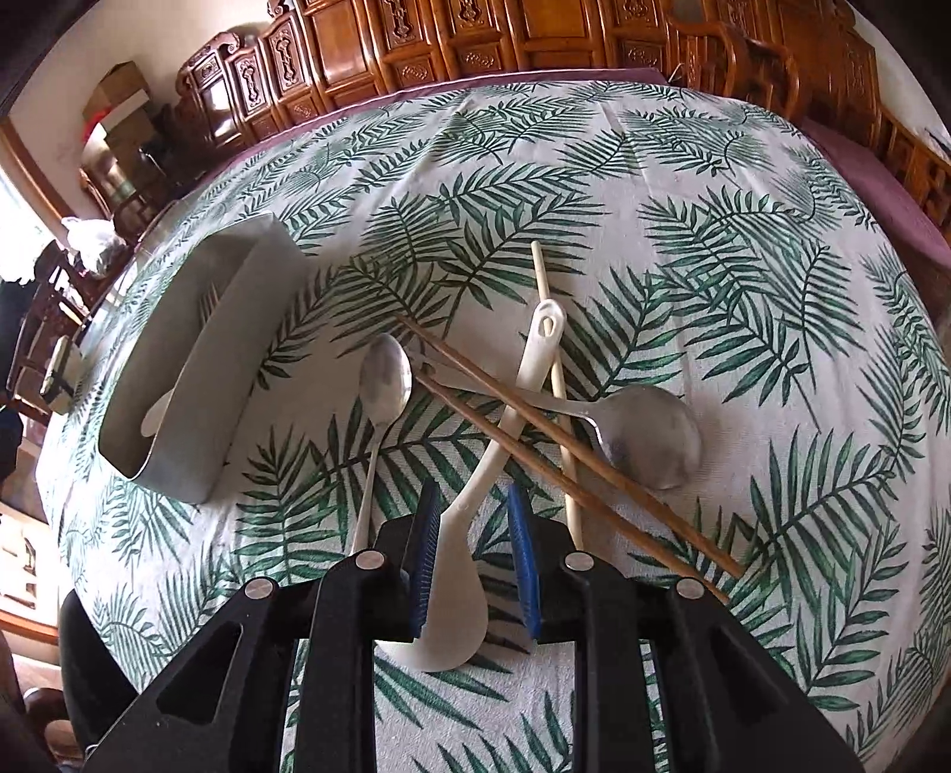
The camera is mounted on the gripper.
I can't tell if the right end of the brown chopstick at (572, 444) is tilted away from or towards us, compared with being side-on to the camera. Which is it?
towards
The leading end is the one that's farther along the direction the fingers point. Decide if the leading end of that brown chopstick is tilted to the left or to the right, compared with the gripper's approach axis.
left
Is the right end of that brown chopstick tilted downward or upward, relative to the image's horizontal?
down
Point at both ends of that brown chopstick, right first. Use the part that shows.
(741, 576) and (396, 316)
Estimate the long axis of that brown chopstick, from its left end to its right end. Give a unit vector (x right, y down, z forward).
x=0.71, y=0.54, z=-0.46
